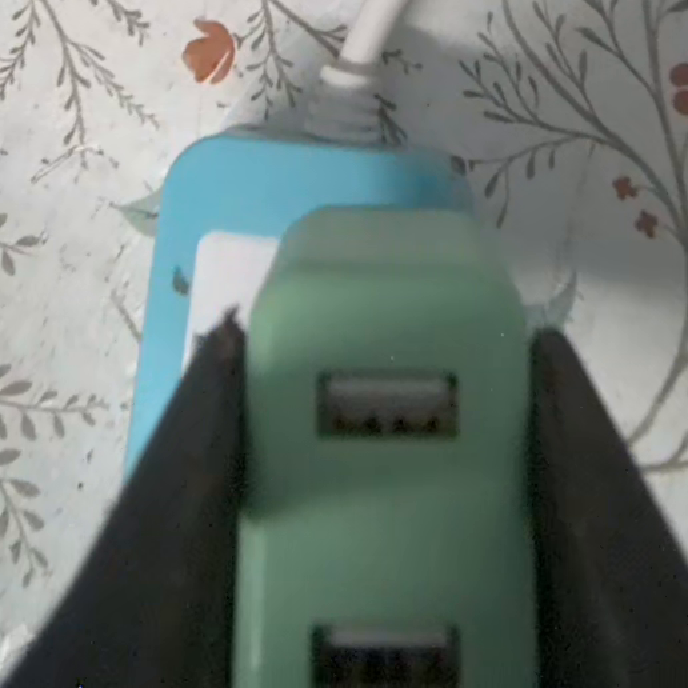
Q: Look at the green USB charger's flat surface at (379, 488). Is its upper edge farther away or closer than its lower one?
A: closer
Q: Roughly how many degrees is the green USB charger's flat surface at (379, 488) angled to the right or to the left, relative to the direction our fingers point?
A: 0°
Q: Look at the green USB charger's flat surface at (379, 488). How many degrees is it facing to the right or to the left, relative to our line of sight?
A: 0°
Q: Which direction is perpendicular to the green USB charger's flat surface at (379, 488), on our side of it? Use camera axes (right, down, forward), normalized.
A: [-0.04, 0.28, -0.96]
